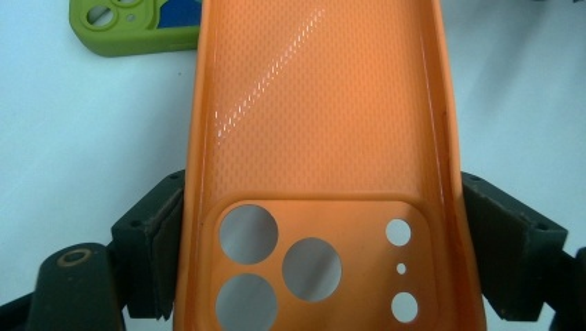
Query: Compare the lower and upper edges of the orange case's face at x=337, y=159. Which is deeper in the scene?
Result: The upper edge.
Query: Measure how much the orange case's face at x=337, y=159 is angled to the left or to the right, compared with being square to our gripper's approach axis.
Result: To the right by 2 degrees.
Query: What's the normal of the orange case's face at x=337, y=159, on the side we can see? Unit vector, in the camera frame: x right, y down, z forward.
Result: (0.03, -0.22, -0.98)
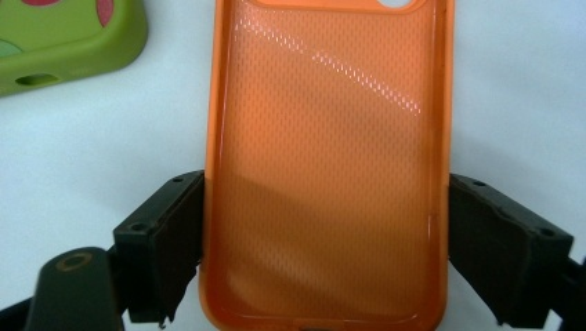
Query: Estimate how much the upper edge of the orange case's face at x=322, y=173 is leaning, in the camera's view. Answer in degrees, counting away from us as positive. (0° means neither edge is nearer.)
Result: 3
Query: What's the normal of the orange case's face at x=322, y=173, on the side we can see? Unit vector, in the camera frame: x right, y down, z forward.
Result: (-0.02, -0.07, -1.00)
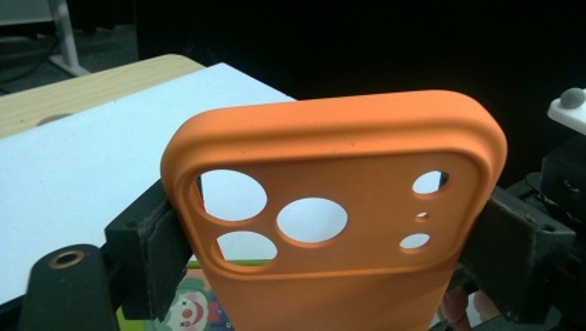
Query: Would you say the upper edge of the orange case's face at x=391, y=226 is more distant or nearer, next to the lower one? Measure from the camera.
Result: Nearer.
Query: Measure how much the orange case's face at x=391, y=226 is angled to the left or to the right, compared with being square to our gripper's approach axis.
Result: To the left by 1 degree.
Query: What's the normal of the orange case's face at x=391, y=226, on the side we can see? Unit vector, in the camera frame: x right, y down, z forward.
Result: (-0.01, 0.57, -0.82)
